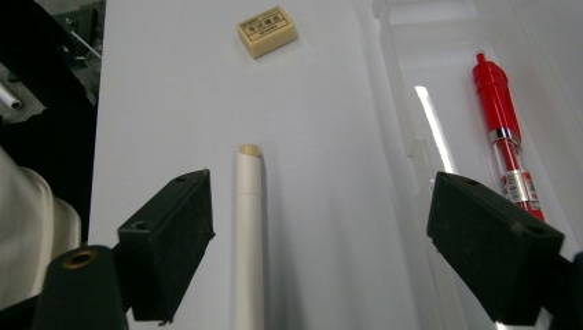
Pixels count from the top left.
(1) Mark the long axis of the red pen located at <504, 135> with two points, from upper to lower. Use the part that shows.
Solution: <481, 52> and <528, 222>
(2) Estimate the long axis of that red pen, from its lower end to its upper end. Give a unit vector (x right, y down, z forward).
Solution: x=0.04, y=-0.92, z=0.39
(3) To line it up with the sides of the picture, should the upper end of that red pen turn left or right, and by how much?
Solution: turn it right by 15 degrees
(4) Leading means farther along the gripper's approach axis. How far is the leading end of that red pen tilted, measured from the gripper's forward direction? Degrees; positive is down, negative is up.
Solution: -50
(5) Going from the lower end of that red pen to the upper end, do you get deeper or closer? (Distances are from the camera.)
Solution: deeper
